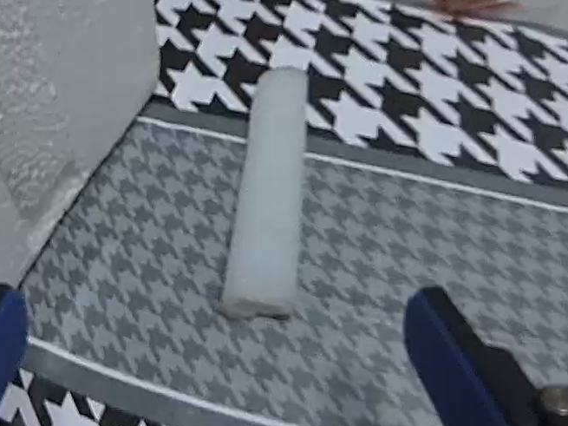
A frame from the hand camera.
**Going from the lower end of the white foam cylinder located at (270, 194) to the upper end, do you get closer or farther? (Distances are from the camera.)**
Farther

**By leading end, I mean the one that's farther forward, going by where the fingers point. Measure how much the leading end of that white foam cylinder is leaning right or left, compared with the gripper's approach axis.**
Right by 9°

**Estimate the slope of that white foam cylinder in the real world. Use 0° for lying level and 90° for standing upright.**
0°

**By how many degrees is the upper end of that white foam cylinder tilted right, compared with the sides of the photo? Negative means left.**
5

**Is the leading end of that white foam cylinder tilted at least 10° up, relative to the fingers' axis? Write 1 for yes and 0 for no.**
1

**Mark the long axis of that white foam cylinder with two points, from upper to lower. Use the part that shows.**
(280, 67) and (257, 320)

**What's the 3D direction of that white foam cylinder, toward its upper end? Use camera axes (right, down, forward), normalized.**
[0.06, -0.81, 0.59]

